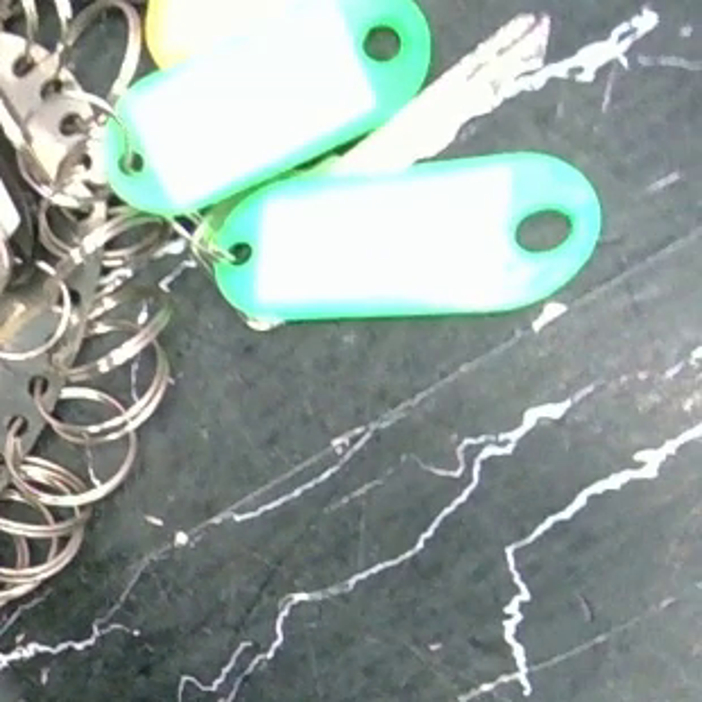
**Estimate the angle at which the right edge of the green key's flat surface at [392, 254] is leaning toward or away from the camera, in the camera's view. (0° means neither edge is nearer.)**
toward by 3°

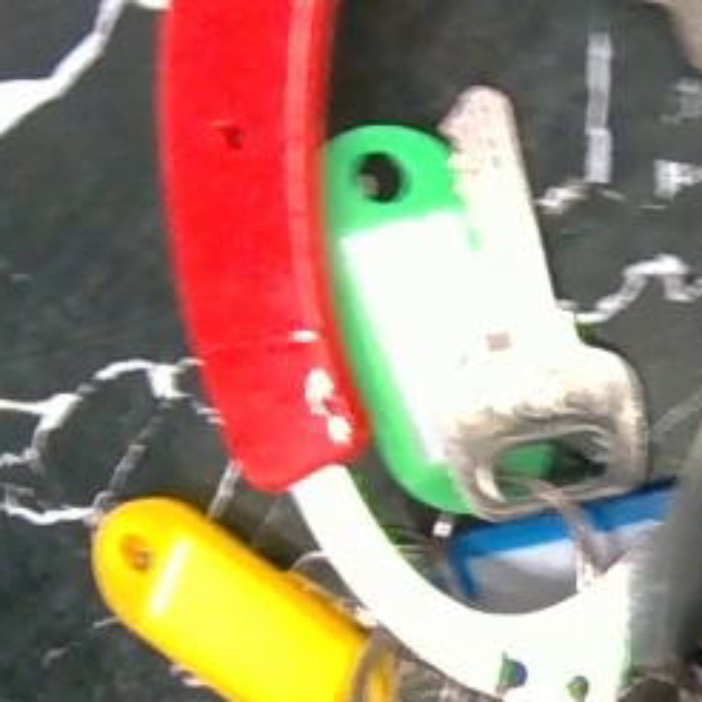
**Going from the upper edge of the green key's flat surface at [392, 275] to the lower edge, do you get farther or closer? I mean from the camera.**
closer

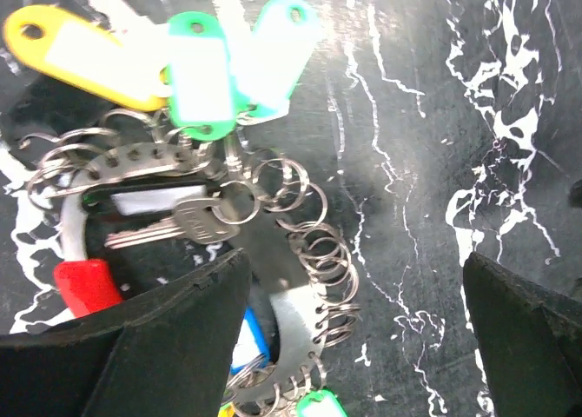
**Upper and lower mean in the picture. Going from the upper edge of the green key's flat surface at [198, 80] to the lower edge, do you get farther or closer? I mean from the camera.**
closer

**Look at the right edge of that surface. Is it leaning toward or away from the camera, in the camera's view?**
away

